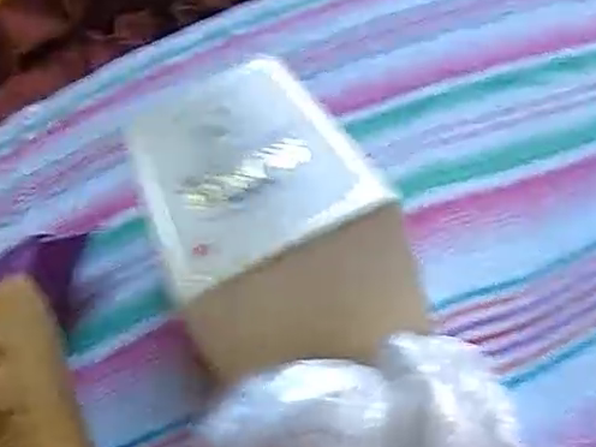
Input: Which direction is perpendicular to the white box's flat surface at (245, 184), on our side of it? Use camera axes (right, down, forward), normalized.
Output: (-0.32, -0.73, -0.60)
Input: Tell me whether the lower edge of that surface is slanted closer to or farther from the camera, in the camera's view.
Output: Closer.
